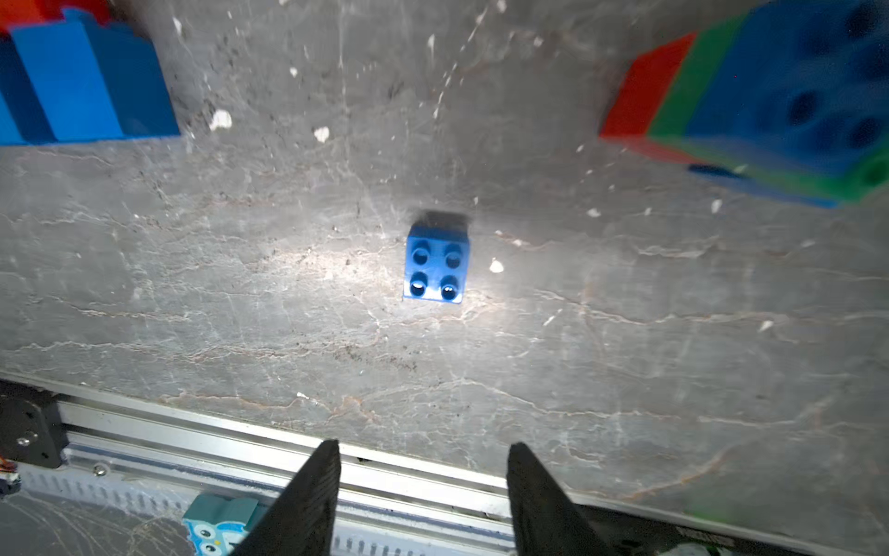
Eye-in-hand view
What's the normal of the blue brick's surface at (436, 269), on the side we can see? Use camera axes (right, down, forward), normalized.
(0.01, 0.29, -0.96)
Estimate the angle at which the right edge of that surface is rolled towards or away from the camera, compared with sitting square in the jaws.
2 deg towards the camera.
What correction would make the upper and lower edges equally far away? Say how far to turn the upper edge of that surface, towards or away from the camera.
Turn it 15 deg away from the camera.
